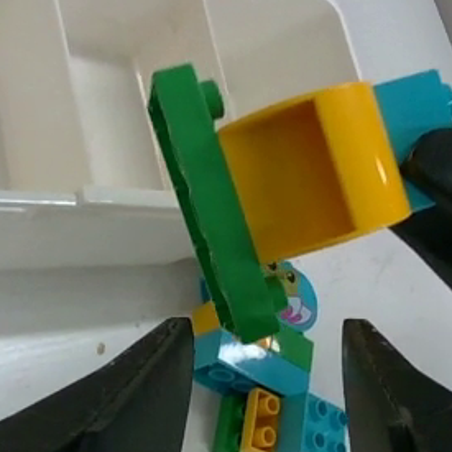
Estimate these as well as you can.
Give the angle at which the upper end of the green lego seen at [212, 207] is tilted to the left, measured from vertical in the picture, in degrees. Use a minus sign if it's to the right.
18
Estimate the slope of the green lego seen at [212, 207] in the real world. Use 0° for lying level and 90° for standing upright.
6 degrees
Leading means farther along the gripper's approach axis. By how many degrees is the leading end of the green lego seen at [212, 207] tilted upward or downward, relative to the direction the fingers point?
up by 41 degrees
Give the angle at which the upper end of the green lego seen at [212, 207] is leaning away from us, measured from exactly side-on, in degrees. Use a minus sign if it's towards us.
5
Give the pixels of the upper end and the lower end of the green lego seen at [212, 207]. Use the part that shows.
[166, 68] and [256, 340]
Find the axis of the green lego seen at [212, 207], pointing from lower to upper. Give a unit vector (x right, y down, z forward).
x=-0.31, y=-0.95, z=0.06
